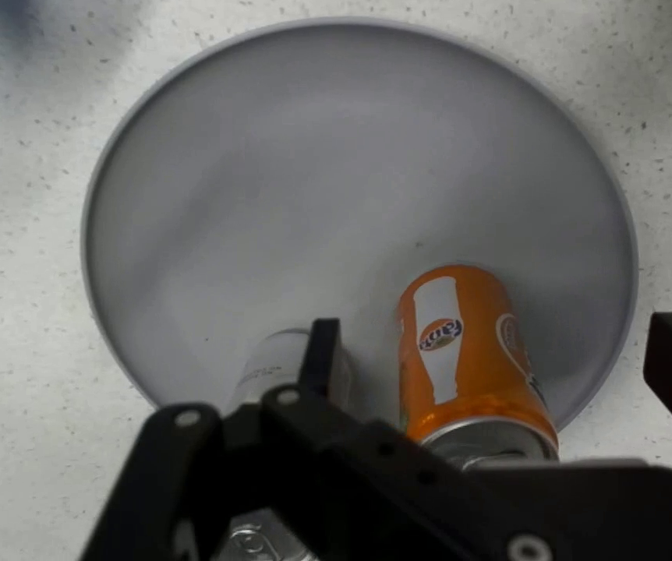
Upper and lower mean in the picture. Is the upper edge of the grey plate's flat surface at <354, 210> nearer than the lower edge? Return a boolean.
True
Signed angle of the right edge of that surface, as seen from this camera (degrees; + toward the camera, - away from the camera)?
7
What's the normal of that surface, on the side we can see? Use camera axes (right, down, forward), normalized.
(-0.14, 0.51, -0.85)
